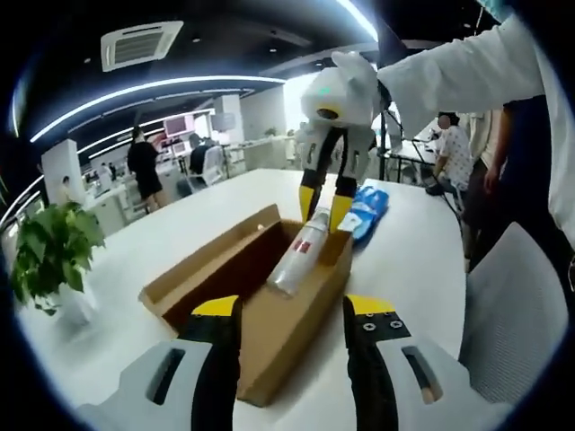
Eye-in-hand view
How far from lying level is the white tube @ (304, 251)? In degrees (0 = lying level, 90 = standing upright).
13°

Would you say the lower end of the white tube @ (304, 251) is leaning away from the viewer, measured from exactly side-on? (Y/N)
N

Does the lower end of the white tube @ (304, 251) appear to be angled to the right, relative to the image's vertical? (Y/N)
N

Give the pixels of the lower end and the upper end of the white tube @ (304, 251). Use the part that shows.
(279, 291) and (328, 210)

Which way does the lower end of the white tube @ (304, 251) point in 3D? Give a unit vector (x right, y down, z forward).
(-0.49, 0.63, -0.60)

